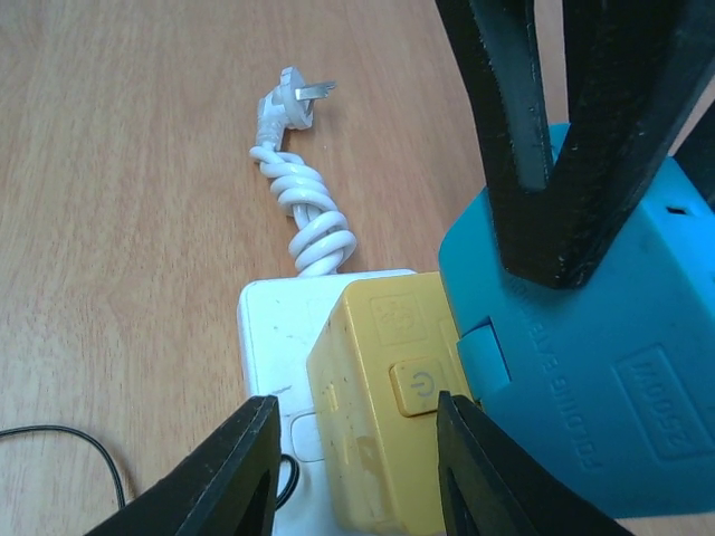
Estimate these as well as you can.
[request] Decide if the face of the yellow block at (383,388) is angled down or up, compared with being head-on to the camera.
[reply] up
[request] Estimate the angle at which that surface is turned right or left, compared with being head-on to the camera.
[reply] 18 deg right
